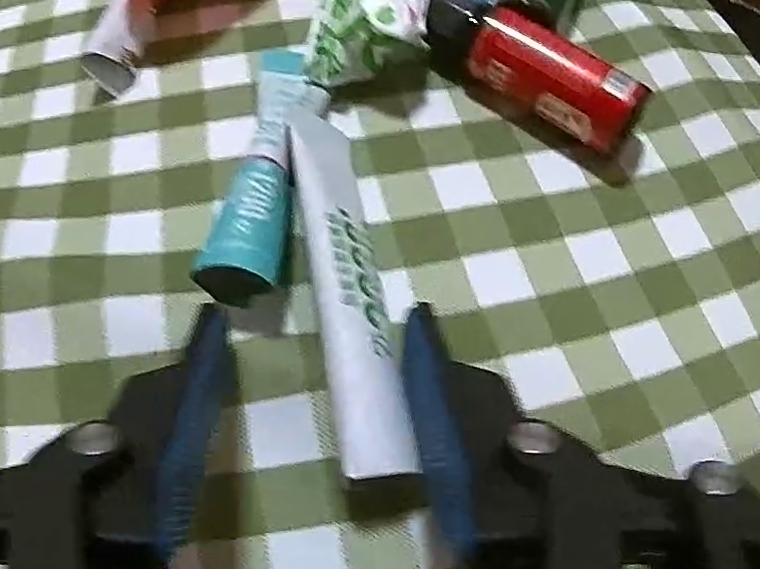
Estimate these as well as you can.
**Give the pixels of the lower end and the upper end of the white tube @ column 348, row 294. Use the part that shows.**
column 385, row 479 and column 311, row 108

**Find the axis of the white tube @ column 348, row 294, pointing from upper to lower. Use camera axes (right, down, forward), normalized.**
(0.20, 0.83, -0.52)

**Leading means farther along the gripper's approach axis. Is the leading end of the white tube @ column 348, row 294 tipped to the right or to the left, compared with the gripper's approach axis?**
To the left.

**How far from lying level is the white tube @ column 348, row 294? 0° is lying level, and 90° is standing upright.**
5°.

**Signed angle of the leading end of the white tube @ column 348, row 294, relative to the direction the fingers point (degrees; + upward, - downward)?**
31

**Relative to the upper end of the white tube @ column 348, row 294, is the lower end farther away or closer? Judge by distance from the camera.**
Closer.

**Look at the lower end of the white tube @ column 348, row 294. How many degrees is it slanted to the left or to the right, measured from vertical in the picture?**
To the right by 11°.

